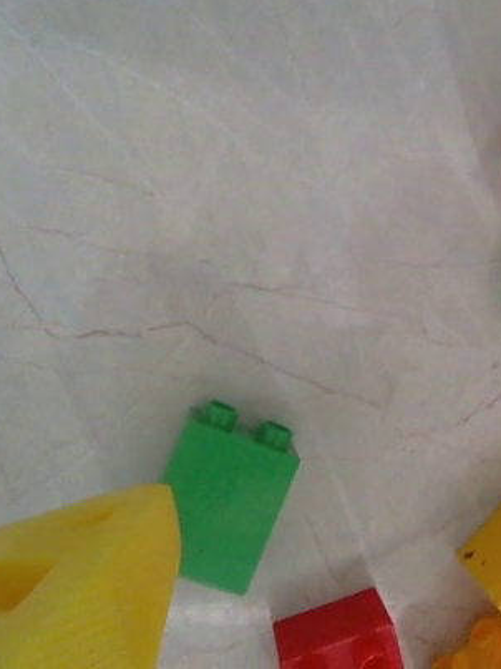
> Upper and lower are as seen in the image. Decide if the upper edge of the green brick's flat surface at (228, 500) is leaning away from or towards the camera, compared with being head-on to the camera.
Towards.
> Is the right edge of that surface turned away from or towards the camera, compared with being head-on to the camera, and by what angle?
Away by 1°.
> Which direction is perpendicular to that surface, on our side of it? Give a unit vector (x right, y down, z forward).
[0.05, 0.09, -0.99]
